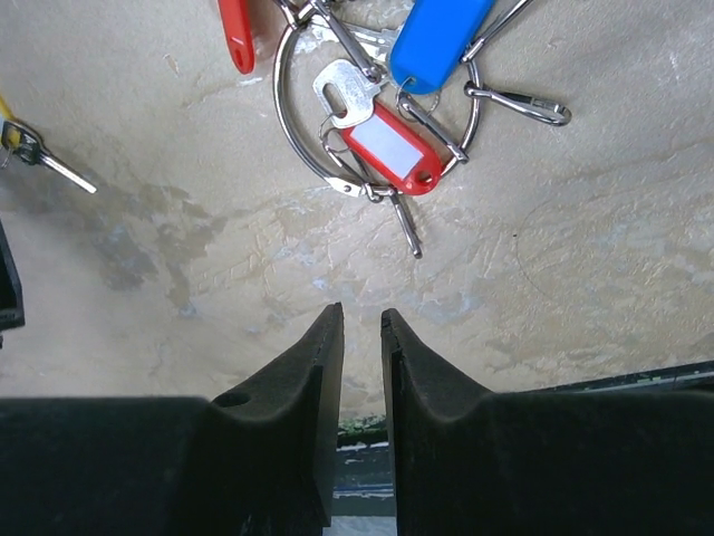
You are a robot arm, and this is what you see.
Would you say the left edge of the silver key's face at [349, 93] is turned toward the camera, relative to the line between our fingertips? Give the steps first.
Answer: Normal (right, down, forward): x=-0.33, y=0.51, z=-0.79
Line between the fingertips: x=1.00, y=-0.01, z=-0.02
Result: no
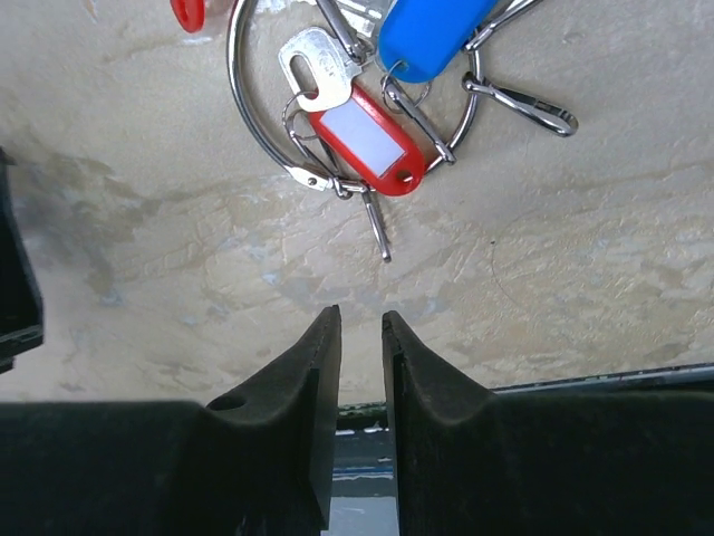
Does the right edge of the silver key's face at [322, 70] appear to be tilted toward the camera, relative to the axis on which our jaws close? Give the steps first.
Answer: Normal (right, down, forward): x=-0.22, y=0.58, z=-0.79
Line between the fingertips: x=1.00, y=-0.01, z=-0.02
Result: yes
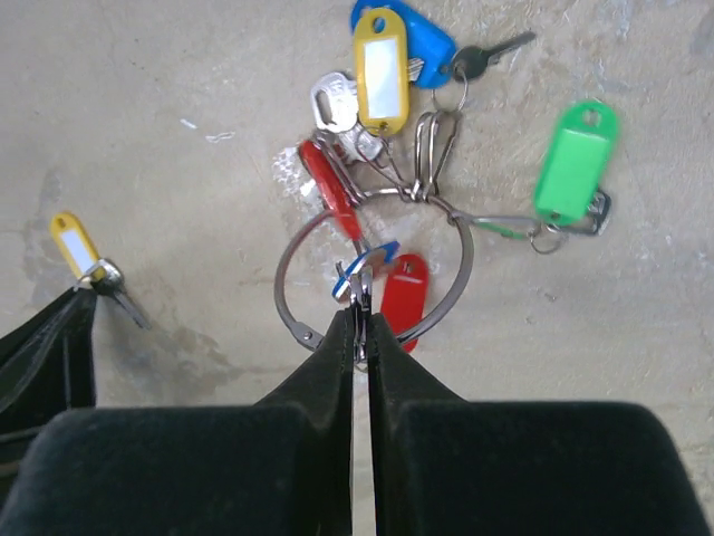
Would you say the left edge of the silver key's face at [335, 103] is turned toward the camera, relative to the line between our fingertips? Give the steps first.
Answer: Normal (right, down, forward): x=-0.32, y=0.36, z=-0.87
Line between the fingertips: x=1.00, y=-0.01, z=-0.02
Result: no
